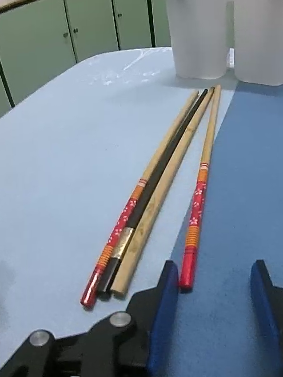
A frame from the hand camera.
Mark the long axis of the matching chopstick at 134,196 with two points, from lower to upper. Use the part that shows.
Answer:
82,306 and 196,91
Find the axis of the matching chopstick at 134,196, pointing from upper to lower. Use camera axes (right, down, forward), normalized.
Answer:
(-0.36, 0.67, -0.65)
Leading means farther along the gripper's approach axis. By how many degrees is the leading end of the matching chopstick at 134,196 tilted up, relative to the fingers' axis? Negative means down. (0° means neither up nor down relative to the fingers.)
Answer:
31
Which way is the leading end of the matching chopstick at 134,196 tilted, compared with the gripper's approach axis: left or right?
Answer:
right
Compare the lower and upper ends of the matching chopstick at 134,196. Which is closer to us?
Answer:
lower
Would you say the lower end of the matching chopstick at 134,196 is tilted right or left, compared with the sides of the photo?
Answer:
left
